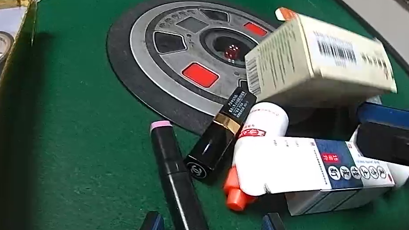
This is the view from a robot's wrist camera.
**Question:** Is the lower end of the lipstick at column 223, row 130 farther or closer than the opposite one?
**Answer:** Closer.

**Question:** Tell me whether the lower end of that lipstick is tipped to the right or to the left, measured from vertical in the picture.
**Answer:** Left.

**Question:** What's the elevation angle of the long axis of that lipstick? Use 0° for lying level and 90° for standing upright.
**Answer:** 6°.

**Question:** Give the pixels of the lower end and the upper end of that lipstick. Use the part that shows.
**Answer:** column 194, row 178 and column 251, row 83

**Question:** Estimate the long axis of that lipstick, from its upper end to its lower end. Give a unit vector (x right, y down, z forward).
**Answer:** x=-0.45, y=0.66, z=-0.61

